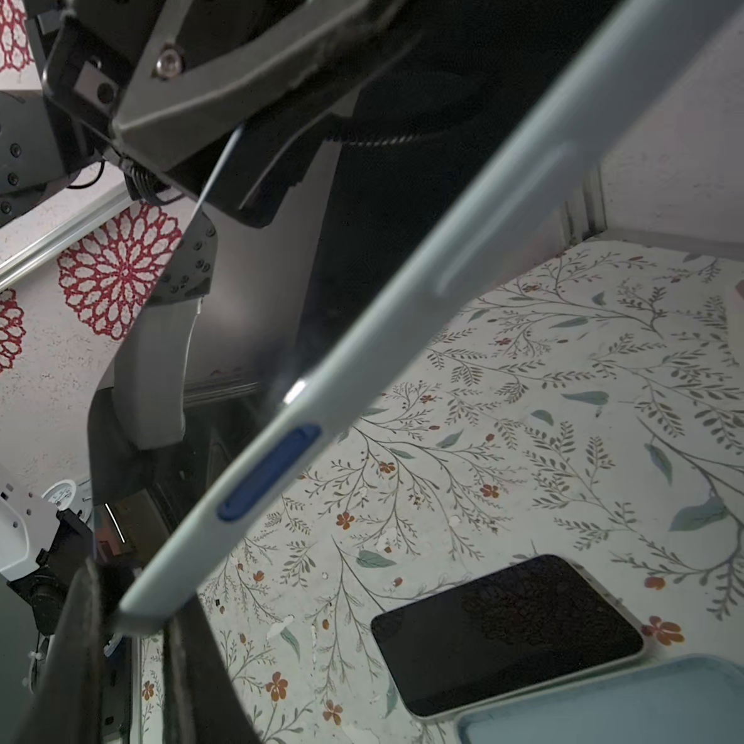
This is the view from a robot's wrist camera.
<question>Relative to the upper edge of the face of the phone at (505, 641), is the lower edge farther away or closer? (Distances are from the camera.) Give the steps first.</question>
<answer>Normal (right, down, forward): (-0.29, -0.77, -0.57)
Result: Closer</answer>
